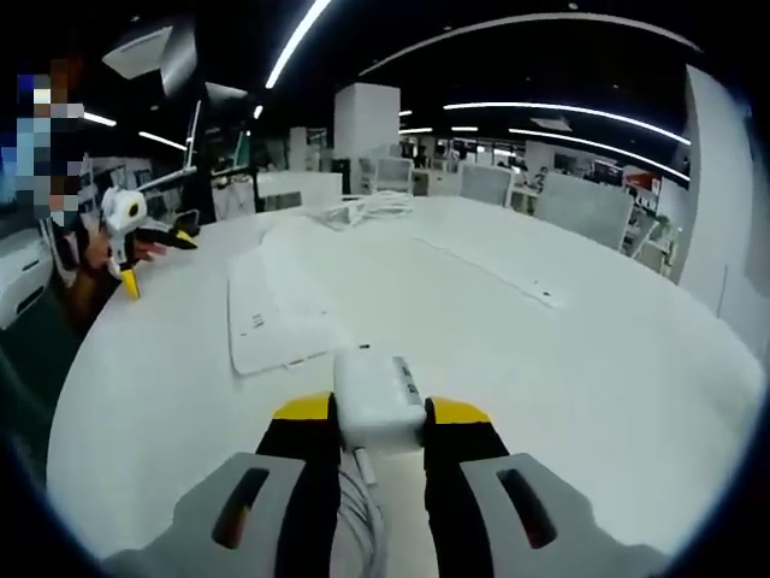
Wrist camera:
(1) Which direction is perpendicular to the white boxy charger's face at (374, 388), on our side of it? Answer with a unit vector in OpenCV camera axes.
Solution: (0.00, -0.90, -0.43)
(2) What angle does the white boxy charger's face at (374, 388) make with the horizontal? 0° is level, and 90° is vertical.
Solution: 4 degrees
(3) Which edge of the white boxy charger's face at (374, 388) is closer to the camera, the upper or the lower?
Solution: Lower
